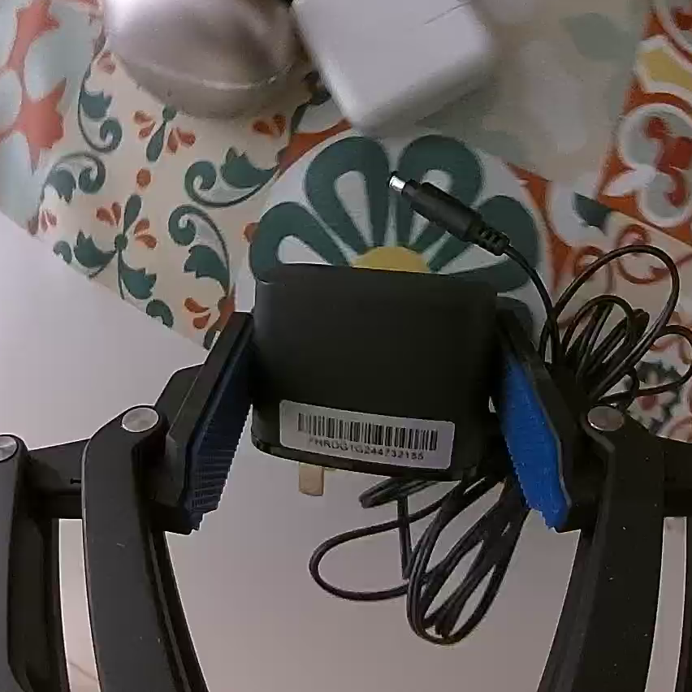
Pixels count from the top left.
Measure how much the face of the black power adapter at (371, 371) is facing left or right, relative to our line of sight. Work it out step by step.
Normal (right, down, forward): [-0.20, 0.14, -0.97]
Result: Left by 9°.
